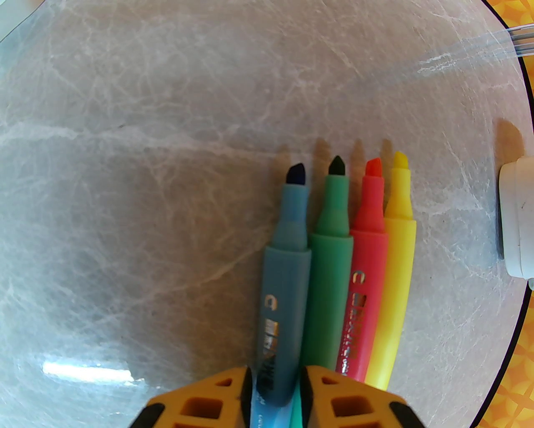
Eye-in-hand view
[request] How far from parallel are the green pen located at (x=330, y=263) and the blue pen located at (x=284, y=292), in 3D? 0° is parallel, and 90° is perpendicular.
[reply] 2 degrees
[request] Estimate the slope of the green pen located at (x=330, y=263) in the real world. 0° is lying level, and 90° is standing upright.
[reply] 6 degrees
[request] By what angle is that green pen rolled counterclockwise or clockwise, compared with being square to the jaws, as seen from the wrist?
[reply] CW by 5 degrees
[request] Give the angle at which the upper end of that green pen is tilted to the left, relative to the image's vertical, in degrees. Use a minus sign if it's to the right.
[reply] -5
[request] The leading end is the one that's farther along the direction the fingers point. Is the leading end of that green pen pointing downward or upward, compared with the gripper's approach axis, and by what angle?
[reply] Up by 62 degrees
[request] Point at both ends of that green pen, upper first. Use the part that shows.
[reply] (x=336, y=156) and (x=317, y=368)
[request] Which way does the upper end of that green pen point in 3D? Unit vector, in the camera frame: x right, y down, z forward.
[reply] (0.08, -0.99, 0.07)
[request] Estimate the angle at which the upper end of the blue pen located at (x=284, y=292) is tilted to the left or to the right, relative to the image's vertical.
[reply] Right by 6 degrees
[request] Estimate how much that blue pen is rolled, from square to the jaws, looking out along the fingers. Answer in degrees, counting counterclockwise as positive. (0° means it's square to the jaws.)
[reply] -6
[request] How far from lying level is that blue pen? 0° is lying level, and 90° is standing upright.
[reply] 4 degrees
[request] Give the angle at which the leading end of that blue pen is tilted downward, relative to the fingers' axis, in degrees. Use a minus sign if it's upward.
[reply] -64
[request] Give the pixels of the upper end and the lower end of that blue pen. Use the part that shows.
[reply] (x=295, y=163) and (x=270, y=417)
